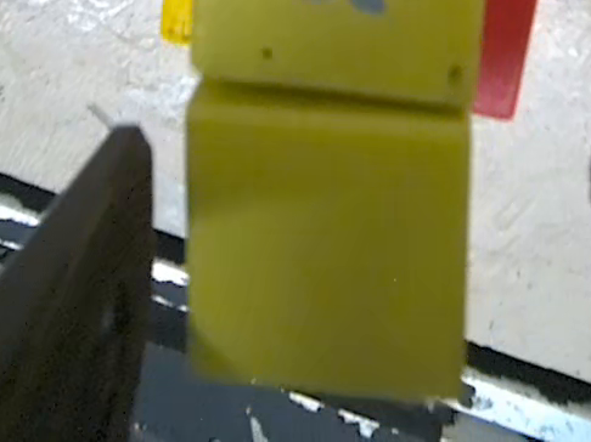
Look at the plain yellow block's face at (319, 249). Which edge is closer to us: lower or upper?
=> upper
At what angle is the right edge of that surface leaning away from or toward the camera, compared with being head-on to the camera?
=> 7 deg toward
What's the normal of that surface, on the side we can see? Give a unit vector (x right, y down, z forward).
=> (-0.11, 0.61, -0.78)
